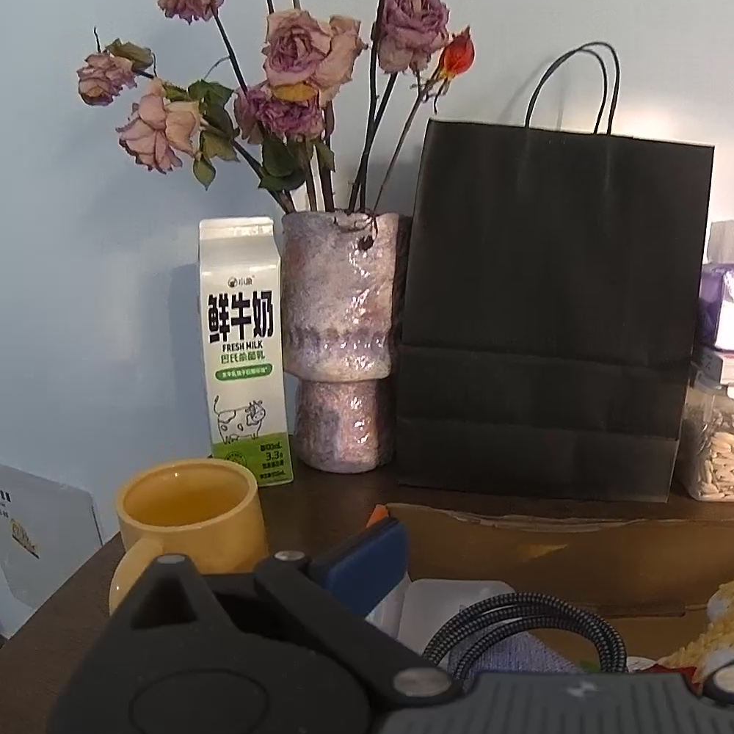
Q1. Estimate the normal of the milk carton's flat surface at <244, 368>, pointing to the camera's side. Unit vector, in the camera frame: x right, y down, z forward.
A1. x=0.35, y=0.21, z=-0.91

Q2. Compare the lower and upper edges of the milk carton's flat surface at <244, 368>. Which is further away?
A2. The lower edge

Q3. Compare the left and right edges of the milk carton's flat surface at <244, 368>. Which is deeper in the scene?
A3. The right edge

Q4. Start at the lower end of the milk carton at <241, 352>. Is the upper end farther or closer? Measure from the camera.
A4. Closer

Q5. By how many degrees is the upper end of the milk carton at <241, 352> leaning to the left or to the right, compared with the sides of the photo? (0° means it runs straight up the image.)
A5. To the left by 3°

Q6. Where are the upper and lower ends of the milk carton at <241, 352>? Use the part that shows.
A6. <241, 216> and <256, 487>

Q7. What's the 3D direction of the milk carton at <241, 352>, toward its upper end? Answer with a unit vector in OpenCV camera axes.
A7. x=-0.03, y=-0.98, z=-0.21

